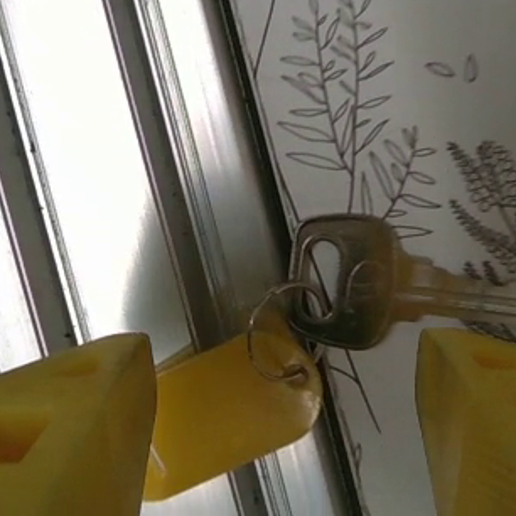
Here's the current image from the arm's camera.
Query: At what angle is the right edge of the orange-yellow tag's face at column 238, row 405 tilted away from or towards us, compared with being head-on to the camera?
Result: 6° towards
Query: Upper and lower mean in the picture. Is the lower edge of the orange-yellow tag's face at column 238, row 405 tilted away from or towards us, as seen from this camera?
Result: away
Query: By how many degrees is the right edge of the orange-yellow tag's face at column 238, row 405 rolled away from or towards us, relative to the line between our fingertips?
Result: 3° towards
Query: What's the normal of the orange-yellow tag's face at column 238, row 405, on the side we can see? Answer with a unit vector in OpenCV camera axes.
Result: [-0.08, 0.10, -0.99]
